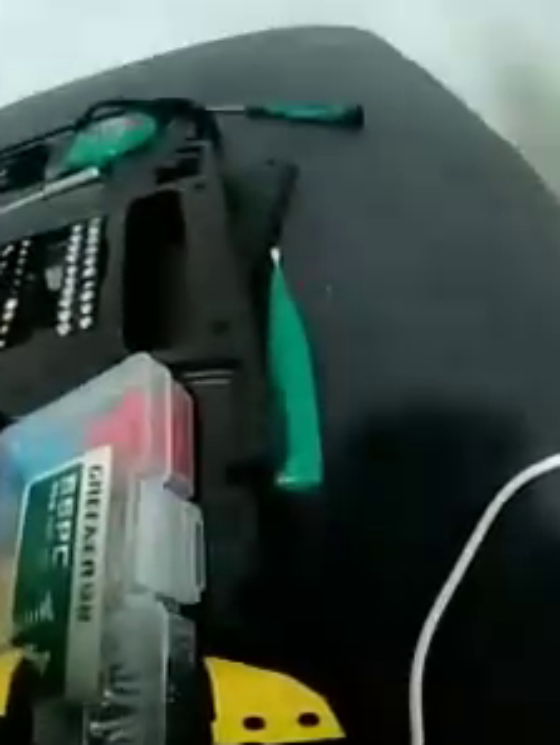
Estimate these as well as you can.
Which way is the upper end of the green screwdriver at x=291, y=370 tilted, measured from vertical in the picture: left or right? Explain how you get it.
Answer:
Ends: upper x=271, y=250; lower x=306, y=492
Result: Left
